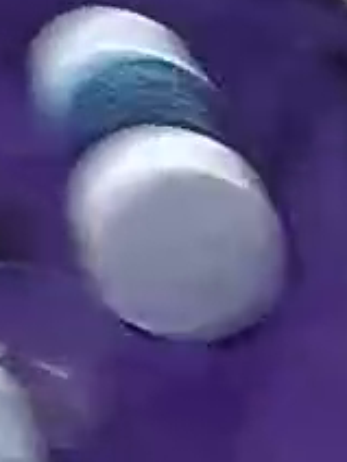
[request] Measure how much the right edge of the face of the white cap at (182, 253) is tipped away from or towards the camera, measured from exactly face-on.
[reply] 11 deg away from the camera
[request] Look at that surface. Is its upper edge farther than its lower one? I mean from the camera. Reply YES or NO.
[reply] NO
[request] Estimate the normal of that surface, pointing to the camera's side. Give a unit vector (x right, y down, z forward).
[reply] (0.17, 0.43, -0.88)
